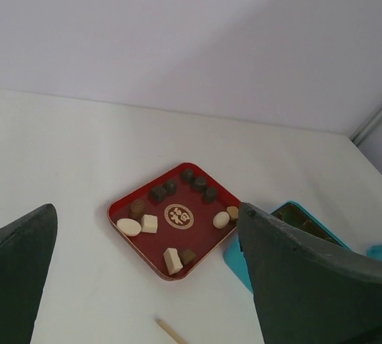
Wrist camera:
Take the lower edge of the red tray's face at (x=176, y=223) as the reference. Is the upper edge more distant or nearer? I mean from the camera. more distant
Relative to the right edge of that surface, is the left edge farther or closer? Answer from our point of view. closer
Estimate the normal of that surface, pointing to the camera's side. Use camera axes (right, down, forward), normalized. (0.34, -0.69, -0.64)
